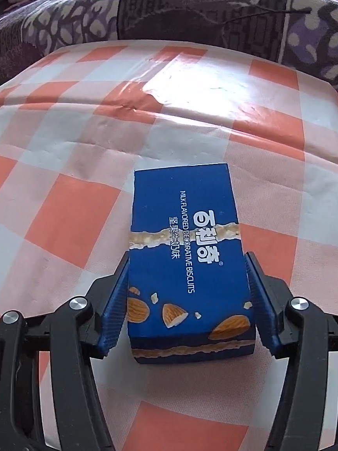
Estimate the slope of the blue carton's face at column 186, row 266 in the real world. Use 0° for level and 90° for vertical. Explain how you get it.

Normal (right, down, forward): (-0.10, -0.46, -0.89)
Up: (-0.11, -0.42, -0.90)
Result: 2°.

